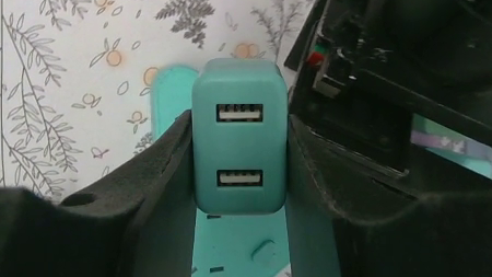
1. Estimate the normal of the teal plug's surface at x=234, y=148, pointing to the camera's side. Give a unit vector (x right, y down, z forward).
[-0.01, 0.25, -0.97]
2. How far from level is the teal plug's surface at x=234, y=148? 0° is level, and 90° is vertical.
25 deg
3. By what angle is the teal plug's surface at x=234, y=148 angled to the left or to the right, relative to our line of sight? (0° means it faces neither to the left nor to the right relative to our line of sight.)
left by 2 deg
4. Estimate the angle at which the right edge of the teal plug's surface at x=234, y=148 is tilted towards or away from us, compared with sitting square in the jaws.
0 deg
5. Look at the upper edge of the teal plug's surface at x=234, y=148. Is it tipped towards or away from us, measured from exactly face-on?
towards
